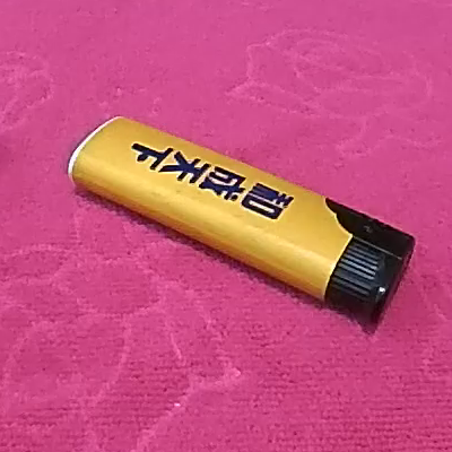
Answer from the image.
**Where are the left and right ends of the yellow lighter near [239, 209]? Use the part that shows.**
[80, 138] and [396, 286]

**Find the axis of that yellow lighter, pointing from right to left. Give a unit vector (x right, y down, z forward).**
[-0.85, -0.41, 0.34]

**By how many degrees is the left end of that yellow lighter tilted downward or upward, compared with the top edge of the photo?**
Upward by 25 degrees

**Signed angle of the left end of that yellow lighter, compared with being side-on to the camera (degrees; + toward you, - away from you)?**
-21

